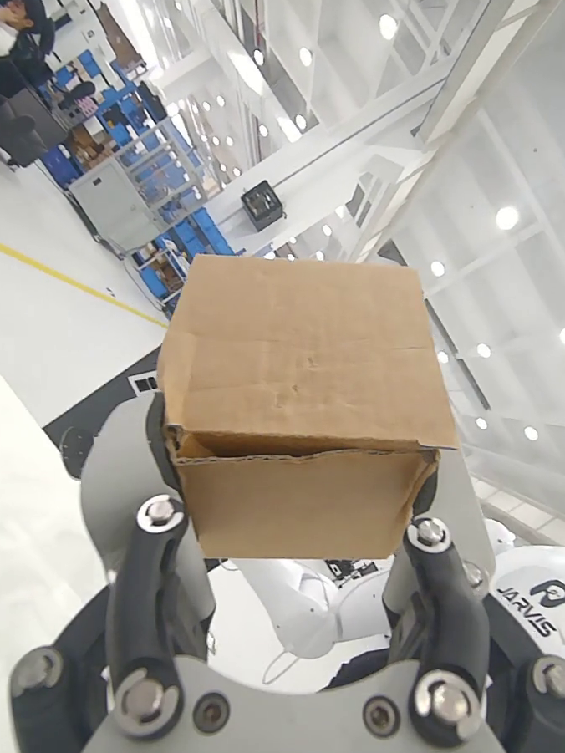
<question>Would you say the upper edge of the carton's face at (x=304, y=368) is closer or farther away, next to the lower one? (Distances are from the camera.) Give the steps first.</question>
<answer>Normal (right, down, forward): [-0.01, -0.64, -0.77]
Result: farther away</answer>
